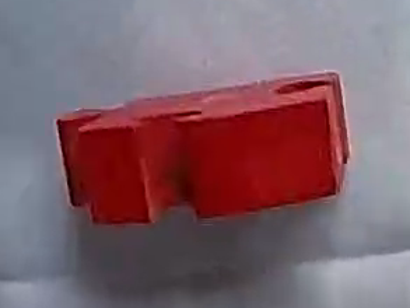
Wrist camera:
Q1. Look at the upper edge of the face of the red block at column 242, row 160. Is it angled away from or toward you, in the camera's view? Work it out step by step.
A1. Normal (right, down, forward): [0.11, 0.35, -0.93]
Result: toward

